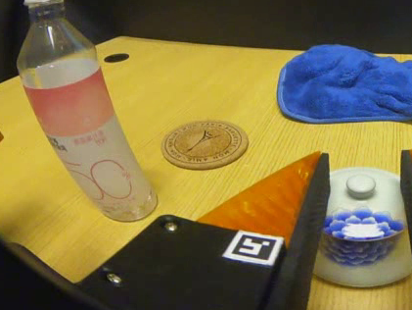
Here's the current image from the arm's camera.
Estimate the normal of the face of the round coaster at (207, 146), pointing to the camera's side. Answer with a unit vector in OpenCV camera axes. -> (-0.24, -0.76, -0.60)
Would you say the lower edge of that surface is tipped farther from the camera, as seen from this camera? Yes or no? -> No
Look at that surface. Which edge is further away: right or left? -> The left edge
